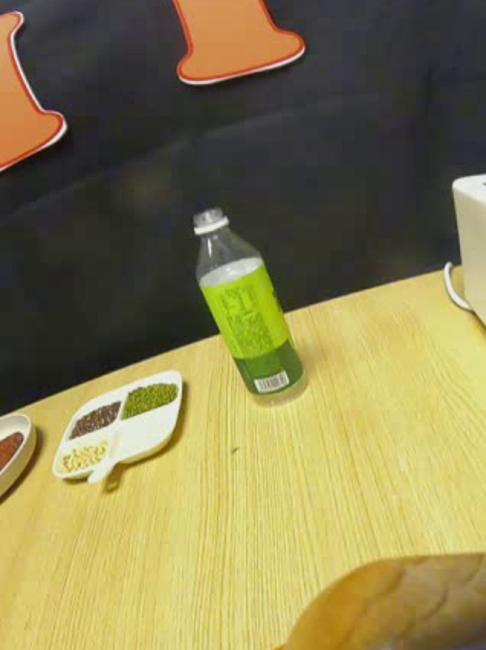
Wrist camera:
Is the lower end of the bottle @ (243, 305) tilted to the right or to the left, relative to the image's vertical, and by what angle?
22° to the right
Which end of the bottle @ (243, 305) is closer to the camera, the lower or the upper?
the upper end
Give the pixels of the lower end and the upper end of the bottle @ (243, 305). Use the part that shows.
(282, 400) and (205, 210)
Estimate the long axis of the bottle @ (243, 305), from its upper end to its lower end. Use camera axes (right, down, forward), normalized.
(0.34, 0.92, 0.21)
